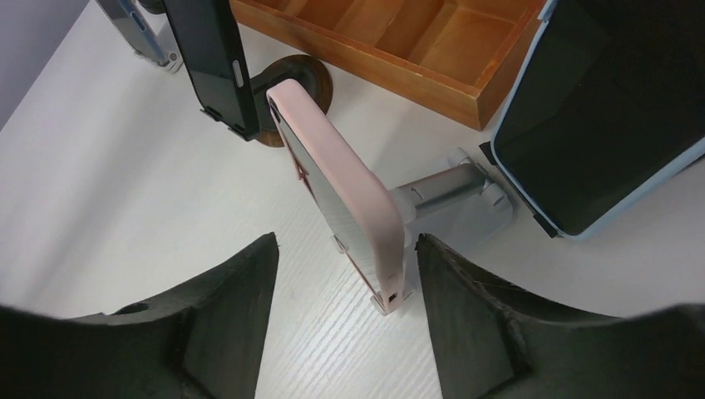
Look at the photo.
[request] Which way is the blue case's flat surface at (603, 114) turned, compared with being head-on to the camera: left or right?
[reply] Left
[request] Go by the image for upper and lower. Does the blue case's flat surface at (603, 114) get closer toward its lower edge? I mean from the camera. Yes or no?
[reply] No
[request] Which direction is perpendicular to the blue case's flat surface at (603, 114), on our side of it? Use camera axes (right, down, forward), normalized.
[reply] (-0.88, 0.42, -0.19)
